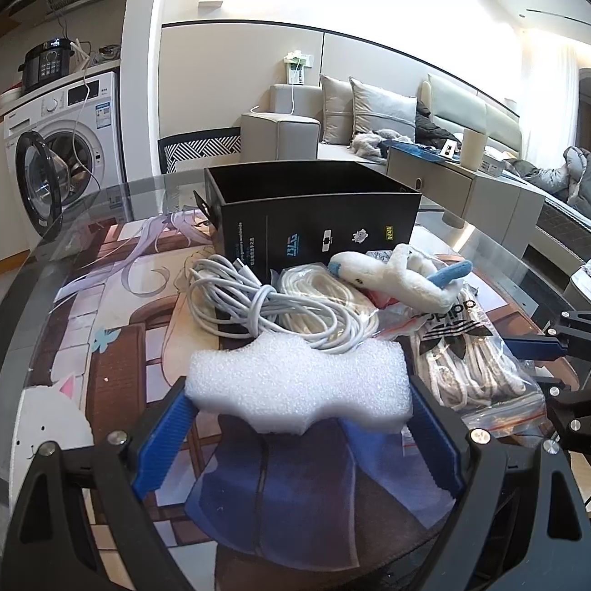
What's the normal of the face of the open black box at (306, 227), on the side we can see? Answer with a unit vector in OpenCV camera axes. [0.39, 0.58, -0.71]
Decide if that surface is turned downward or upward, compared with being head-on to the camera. Downward.
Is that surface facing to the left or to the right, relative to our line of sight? To the right.
